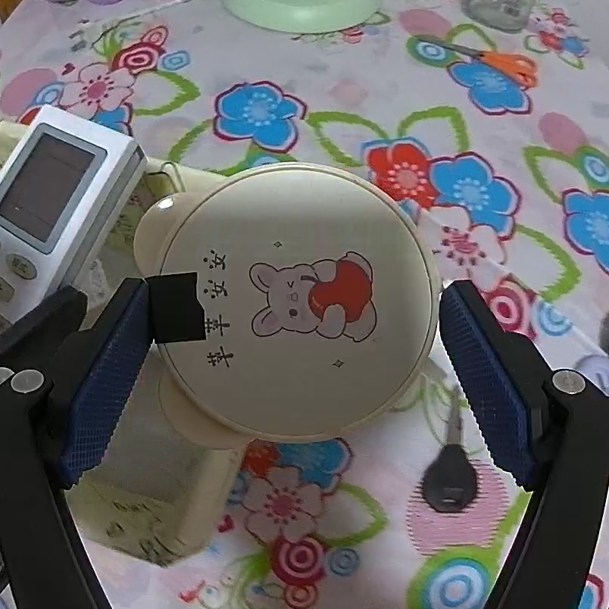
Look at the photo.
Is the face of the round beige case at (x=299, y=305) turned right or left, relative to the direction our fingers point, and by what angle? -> 0 degrees.
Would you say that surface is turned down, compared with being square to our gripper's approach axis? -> No.
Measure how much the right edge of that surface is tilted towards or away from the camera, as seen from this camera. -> 0 degrees.
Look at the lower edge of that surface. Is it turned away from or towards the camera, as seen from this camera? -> Towards the camera.
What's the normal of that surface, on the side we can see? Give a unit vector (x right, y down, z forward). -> x=0.02, y=-0.16, z=-0.99
